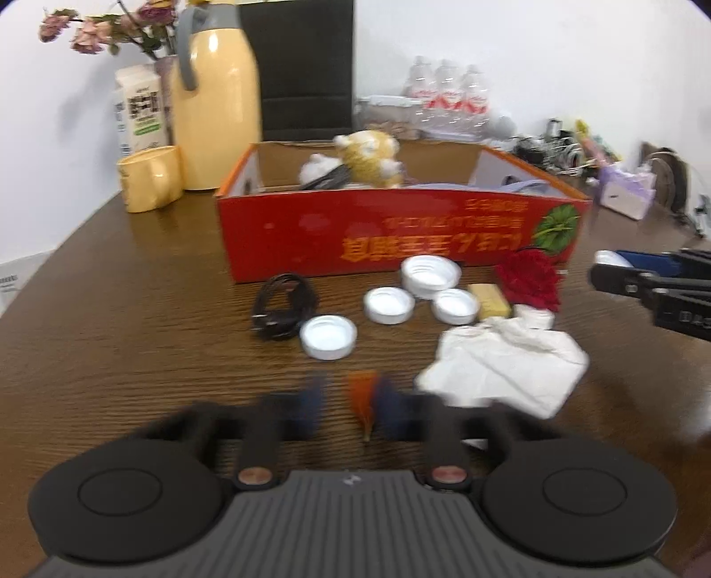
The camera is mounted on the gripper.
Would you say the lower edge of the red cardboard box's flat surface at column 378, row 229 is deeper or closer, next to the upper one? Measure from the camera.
Deeper
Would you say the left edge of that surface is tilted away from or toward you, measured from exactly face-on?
Toward
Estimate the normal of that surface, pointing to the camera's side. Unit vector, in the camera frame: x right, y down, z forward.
(0.17, 0.61, -0.77)
